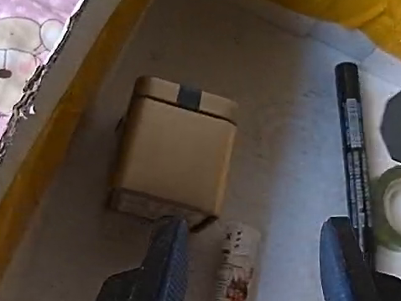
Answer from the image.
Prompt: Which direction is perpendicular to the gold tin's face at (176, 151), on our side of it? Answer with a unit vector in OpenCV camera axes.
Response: [0.26, -0.27, -0.93]

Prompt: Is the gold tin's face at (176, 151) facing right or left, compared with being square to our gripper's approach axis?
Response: right

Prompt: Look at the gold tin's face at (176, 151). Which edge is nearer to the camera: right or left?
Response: left

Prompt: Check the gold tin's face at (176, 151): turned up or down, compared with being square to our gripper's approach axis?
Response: up

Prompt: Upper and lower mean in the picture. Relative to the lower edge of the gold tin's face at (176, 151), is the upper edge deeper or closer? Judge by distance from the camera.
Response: deeper

